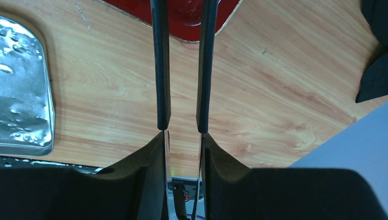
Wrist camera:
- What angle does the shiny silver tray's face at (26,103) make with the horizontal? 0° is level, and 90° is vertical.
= 1°.
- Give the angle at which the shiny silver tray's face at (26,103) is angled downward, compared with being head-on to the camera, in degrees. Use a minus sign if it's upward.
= 46
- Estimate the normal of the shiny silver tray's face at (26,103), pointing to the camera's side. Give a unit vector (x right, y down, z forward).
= (0.16, 0.69, -0.70)
